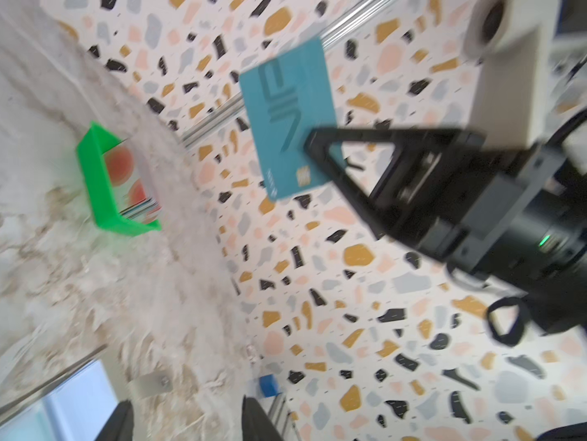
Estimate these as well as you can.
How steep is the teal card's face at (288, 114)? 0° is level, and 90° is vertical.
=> 82°
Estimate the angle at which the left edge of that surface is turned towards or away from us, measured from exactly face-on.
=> towards us by 9°
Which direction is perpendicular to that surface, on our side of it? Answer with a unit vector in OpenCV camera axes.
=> x=0.18, y=0.14, z=-0.97
